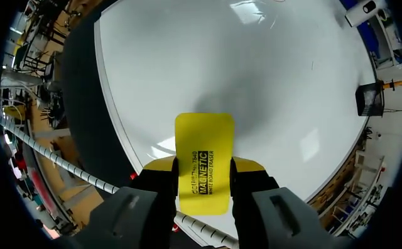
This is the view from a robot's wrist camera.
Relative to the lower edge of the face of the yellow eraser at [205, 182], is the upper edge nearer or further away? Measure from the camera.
Nearer.
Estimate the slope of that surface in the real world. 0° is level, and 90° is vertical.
3 degrees.
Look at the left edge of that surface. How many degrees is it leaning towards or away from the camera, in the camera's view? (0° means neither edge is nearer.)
4 degrees towards the camera.
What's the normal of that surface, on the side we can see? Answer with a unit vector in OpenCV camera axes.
[0.02, 0.10, -0.99]
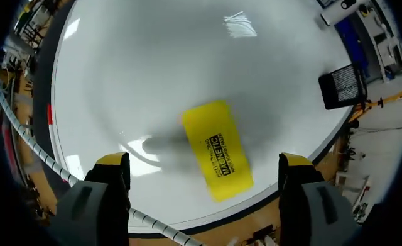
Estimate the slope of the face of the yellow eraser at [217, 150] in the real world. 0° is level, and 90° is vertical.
2 degrees.
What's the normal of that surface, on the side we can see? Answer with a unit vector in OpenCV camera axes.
[0.10, -0.02, -0.99]
